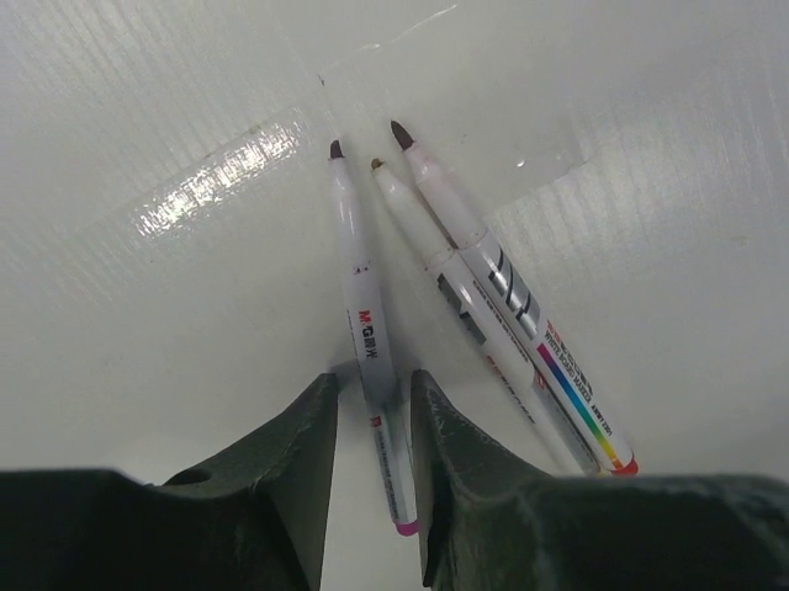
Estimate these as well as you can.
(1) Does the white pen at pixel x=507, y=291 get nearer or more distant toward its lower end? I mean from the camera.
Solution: more distant
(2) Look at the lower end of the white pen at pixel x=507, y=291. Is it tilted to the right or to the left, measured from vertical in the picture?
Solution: right
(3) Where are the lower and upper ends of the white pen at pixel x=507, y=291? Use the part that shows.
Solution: x=630, y=476 and x=393, y=121
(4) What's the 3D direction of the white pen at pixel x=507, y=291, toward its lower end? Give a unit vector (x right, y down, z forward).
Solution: (0.58, 0.76, 0.30)
